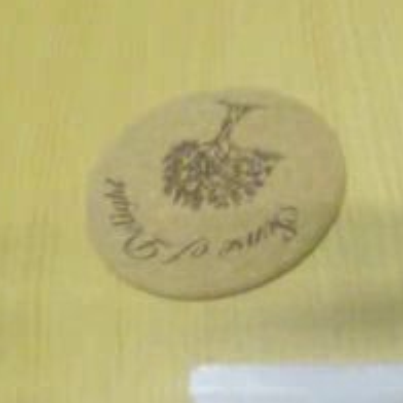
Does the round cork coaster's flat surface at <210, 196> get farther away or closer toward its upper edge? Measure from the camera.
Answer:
Farther away.
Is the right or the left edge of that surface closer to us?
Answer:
Right.
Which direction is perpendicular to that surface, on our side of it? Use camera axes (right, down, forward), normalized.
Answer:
(-0.27, -0.51, -0.82)
